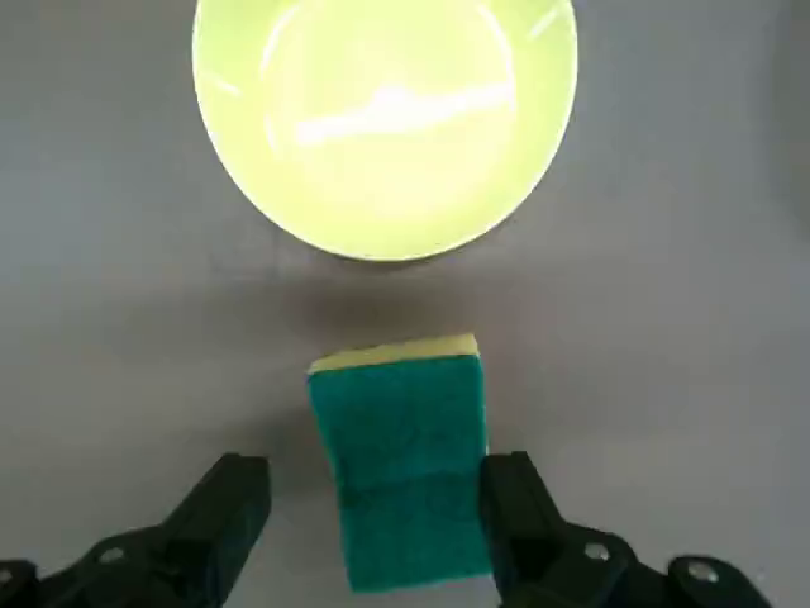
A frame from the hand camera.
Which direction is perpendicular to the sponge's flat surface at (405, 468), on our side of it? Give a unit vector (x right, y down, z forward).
(0.00, 0.21, -0.98)
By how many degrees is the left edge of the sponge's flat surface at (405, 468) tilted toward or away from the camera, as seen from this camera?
0°
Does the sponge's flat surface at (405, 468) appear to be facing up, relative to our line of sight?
no
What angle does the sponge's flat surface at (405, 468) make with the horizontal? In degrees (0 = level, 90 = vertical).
1°
